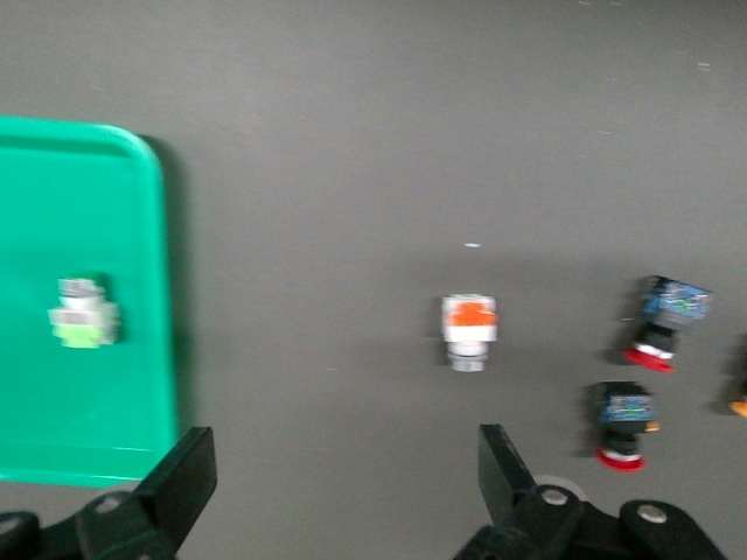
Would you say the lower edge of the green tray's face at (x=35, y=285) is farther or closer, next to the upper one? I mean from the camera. farther
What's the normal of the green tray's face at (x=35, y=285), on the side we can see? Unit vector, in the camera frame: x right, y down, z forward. (-0.04, 0.25, -0.97)
